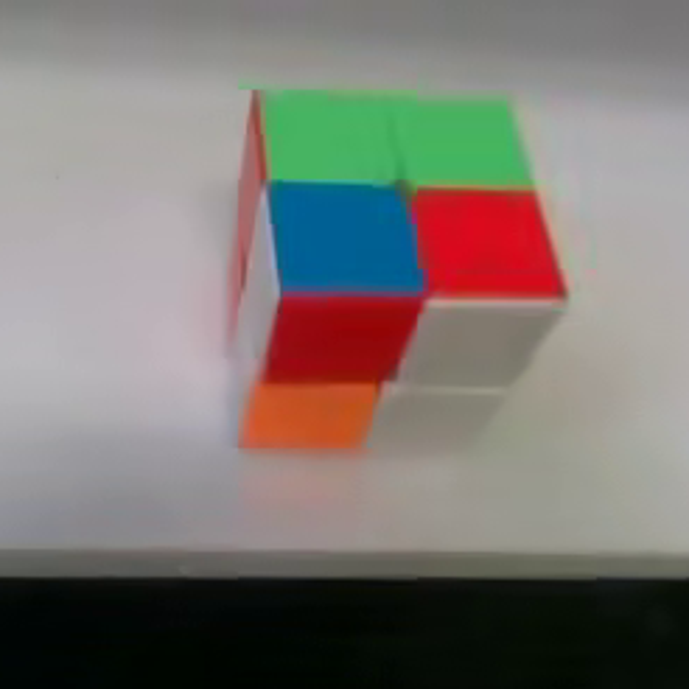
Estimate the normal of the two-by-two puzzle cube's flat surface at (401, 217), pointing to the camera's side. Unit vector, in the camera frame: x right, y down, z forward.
x=0.23, y=-0.59, z=-0.77
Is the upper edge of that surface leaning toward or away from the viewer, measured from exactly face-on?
away
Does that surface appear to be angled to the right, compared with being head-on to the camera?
yes
